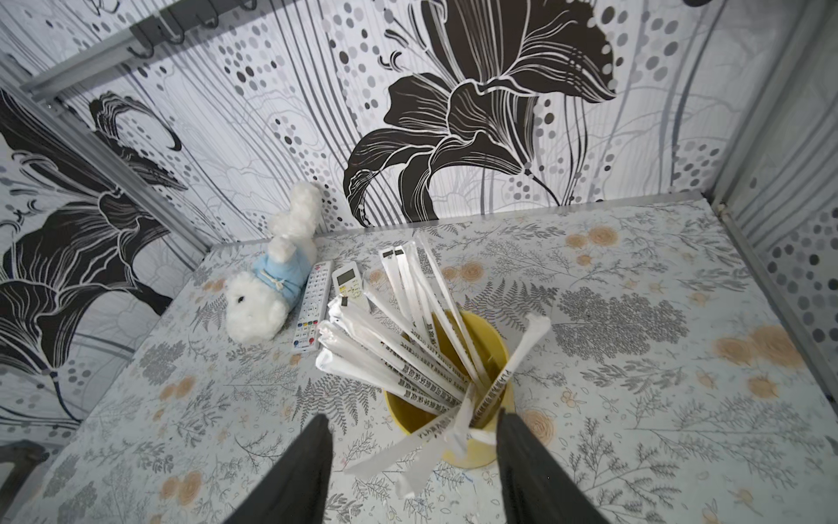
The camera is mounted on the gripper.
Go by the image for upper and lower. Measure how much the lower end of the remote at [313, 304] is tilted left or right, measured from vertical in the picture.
left by 14 degrees
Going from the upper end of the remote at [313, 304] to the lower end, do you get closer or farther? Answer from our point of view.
closer
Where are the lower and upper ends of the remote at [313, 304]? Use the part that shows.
[301, 353] and [324, 258]
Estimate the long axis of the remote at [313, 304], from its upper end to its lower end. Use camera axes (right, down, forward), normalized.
(-0.01, 0.78, -0.62)
